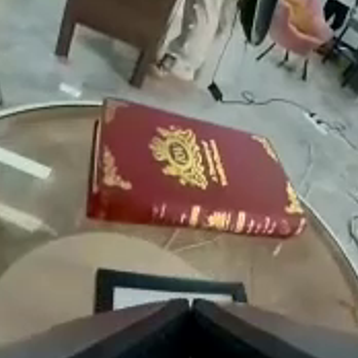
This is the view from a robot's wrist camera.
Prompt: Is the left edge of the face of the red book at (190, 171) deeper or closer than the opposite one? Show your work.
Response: Normal (right, down, forward): (0.39, -0.63, -0.67)
Result: Closer

